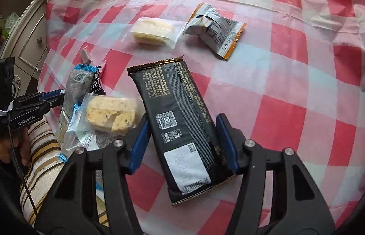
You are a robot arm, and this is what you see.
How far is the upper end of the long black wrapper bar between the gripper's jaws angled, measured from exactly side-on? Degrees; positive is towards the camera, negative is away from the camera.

-12

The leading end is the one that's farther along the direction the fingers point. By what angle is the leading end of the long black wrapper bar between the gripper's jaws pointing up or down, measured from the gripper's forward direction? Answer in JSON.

{"direction": "up", "degrees": 46}

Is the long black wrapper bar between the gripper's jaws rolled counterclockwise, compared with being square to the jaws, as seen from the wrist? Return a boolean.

True

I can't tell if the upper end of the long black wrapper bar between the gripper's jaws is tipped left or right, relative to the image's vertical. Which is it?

Left

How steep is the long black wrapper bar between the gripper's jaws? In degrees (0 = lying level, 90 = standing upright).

0 deg

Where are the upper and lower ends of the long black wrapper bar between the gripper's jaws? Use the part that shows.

(160, 58) and (204, 197)

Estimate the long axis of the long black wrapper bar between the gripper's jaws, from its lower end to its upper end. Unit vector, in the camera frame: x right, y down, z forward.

(-0.29, -0.93, 0.24)

